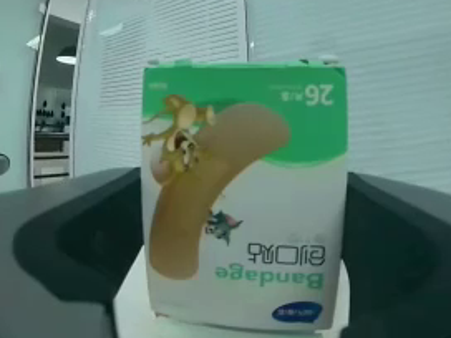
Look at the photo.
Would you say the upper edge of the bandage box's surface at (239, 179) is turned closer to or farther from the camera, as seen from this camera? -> Closer
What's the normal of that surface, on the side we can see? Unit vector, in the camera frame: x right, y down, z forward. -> (-0.15, 0.26, -0.95)
